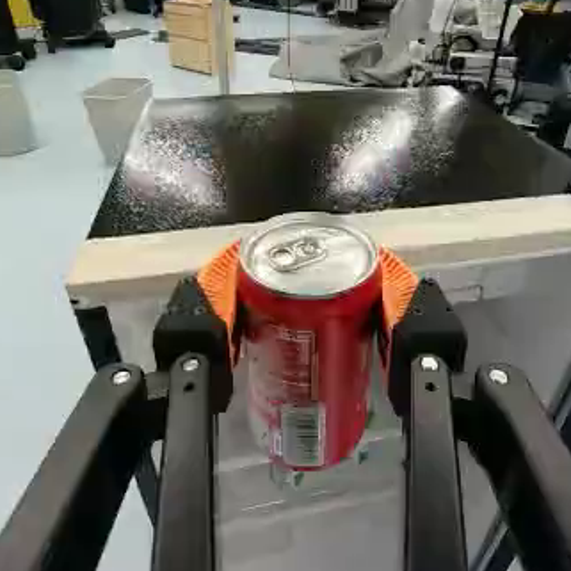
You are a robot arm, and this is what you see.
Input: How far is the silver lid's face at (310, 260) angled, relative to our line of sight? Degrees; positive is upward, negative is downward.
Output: 51
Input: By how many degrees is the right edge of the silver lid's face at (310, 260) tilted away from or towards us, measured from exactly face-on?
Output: 0°.
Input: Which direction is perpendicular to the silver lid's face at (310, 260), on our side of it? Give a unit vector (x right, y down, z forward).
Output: (-0.03, -0.74, -0.67)
